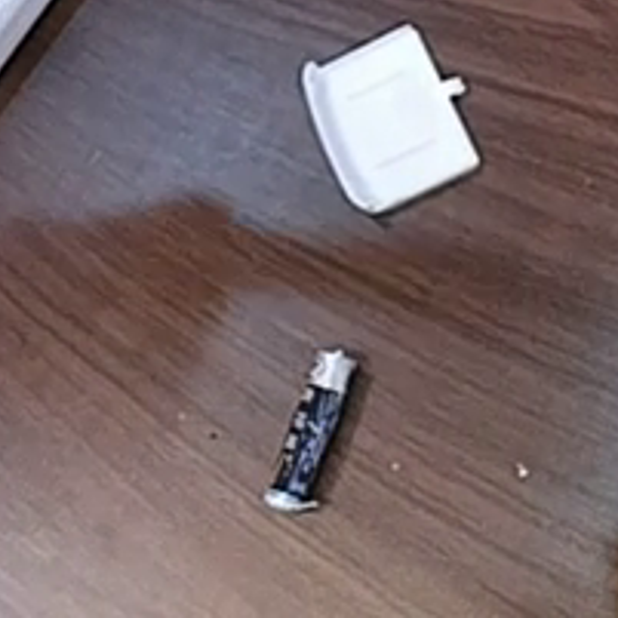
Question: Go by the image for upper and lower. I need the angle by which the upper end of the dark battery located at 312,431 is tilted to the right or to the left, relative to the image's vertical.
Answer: 19° right

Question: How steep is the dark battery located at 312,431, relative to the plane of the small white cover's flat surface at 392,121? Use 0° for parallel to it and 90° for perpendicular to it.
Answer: 1°

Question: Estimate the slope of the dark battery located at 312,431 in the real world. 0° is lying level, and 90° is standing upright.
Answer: 0°

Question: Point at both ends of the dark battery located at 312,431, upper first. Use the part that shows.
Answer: 340,351 and 283,511

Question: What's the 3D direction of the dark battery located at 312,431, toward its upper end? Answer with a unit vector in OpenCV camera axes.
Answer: [0.31, -0.94, 0.15]

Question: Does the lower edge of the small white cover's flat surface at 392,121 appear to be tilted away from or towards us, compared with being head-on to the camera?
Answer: towards

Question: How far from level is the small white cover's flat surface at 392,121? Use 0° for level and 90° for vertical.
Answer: 2°

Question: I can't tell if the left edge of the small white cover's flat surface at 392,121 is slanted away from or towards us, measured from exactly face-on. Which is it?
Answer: away

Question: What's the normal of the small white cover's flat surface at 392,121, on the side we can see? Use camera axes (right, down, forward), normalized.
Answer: [-0.28, -0.26, -0.92]

